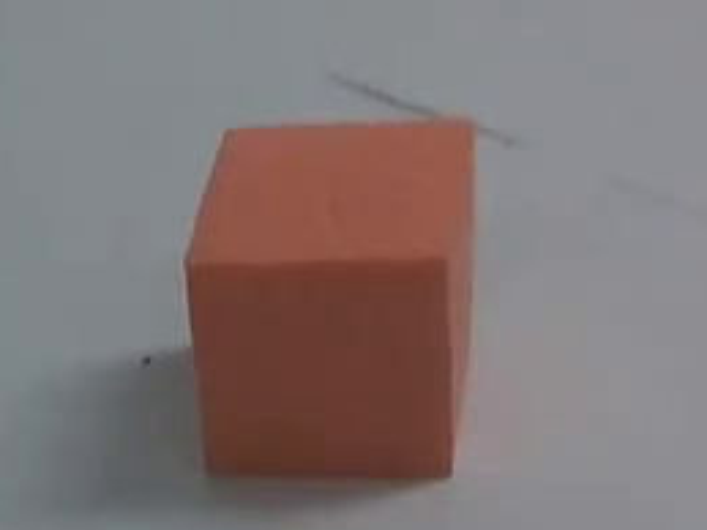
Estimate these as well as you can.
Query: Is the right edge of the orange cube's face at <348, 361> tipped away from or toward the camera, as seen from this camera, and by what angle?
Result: 7° toward the camera.
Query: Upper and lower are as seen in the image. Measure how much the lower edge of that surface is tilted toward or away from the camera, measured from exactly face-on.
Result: 36° away from the camera.
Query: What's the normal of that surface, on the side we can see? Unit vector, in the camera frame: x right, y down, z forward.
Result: [-0.10, 0.56, -0.82]
